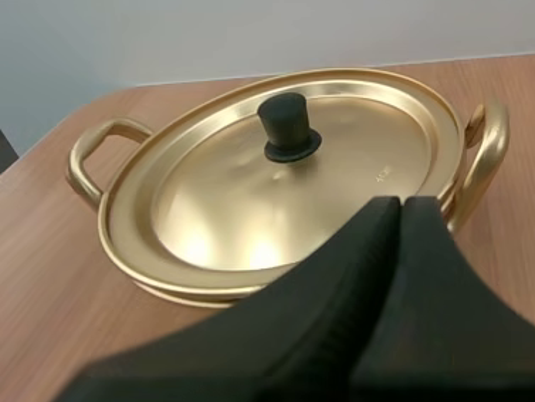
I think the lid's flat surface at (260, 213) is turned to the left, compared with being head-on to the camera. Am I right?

yes

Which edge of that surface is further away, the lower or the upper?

upper

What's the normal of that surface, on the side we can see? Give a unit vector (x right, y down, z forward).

(-0.32, -0.75, -0.58)

